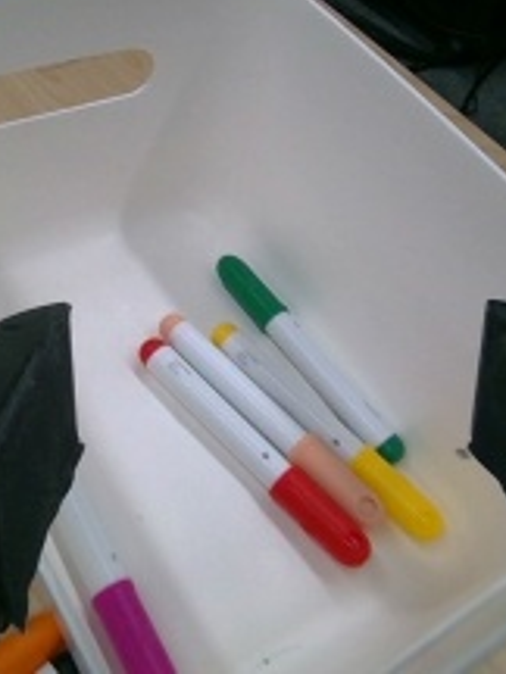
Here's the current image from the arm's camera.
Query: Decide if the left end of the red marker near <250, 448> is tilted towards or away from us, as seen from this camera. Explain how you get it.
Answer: Ends: left <143, 343>; right <366, 560>
Axis, right to left (right, down, forward): (-0.71, -0.62, 0.34)
Result: away from us
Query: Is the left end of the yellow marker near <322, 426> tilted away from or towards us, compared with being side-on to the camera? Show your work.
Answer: Ends: left <213, 332>; right <442, 530>
Axis, right to left (right, down, forward): (-0.72, -0.61, 0.33)
Result: away from us
